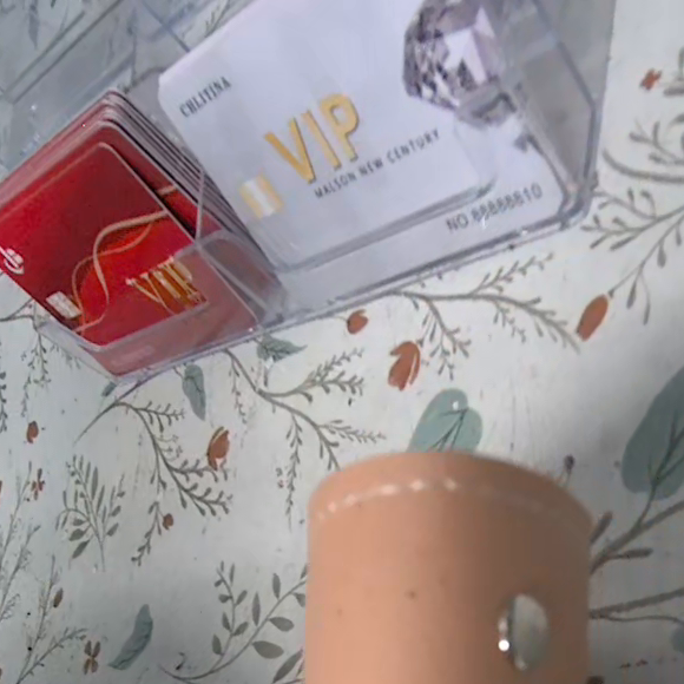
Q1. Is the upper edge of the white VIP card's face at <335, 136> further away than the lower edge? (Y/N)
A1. N

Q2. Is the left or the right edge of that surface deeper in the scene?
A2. left

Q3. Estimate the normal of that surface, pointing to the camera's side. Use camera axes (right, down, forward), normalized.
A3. [-0.47, 0.62, -0.63]

